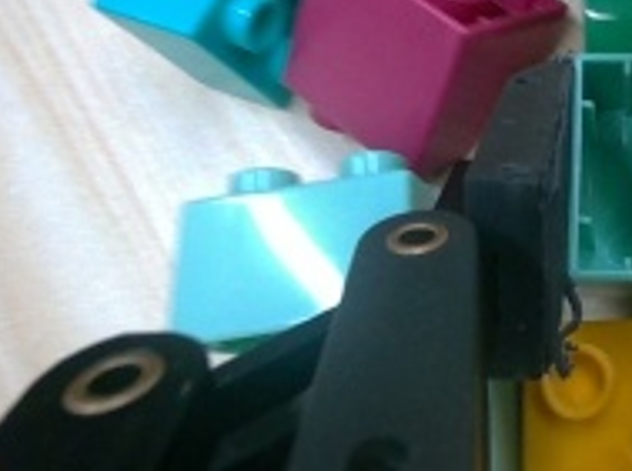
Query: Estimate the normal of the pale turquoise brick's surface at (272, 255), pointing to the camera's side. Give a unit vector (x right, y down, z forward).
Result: (-0.41, -0.20, -0.89)
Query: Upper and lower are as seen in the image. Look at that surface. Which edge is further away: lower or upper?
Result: upper
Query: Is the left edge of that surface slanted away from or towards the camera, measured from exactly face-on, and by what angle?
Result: away by 27°
